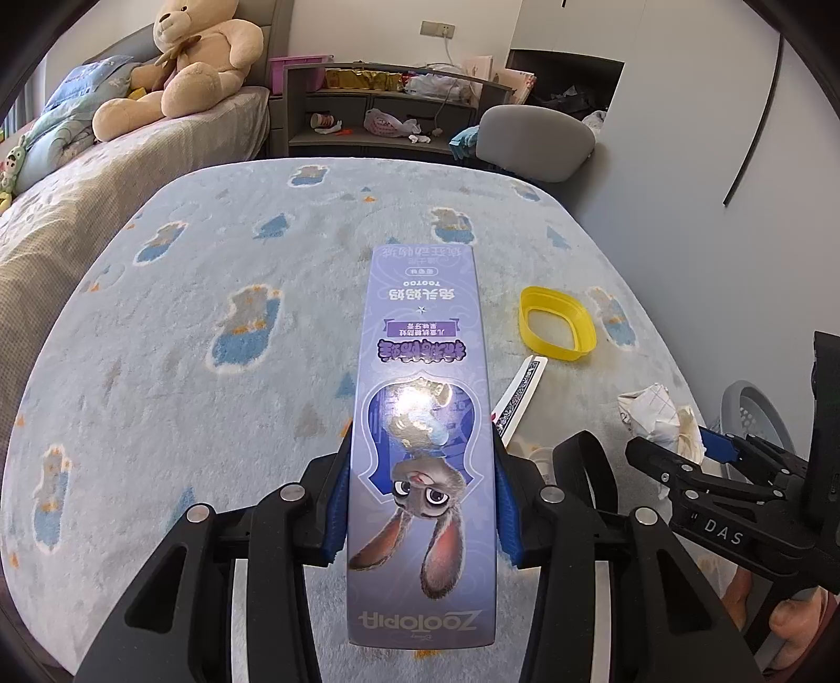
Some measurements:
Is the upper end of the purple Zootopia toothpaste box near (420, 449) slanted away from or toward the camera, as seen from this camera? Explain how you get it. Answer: Ends: upper (417, 244); lower (424, 650)
Axis, lower to upper (right, down, forward): [-0.01, -0.84, 0.54]
Result: Away from the camera.
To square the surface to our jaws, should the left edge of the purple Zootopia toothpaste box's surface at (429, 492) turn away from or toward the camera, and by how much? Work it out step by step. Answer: Normal (right, down, forward): [-0.02, -0.54, -0.84]
Line between the fingertips: [1.00, 0.01, 0.01]
Result: Turn it toward the camera by 2 degrees.
